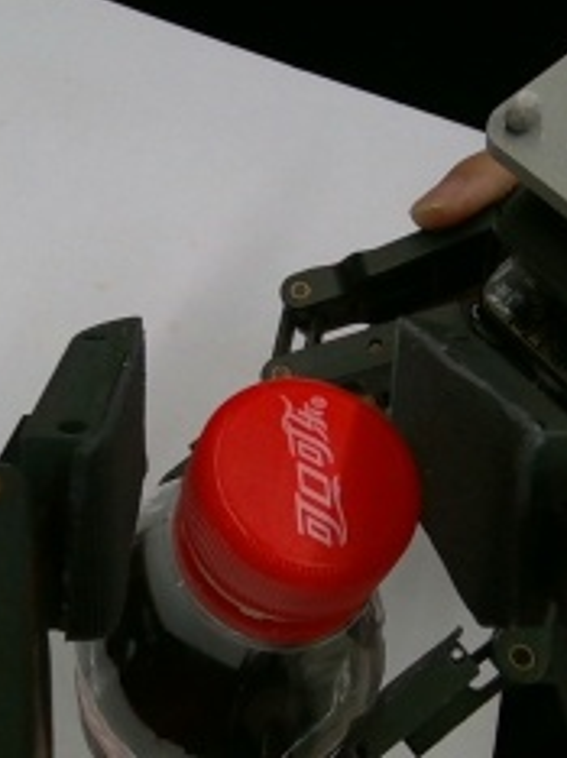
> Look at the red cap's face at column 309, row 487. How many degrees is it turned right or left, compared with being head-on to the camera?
Right by 20 degrees
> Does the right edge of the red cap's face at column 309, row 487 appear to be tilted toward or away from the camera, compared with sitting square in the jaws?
Away
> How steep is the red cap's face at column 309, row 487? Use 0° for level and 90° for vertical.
3 degrees
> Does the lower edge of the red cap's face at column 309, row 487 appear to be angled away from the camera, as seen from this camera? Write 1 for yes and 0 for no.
0
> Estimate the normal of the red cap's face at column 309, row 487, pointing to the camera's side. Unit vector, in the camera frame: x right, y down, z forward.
x=0.28, y=-0.56, z=-0.78
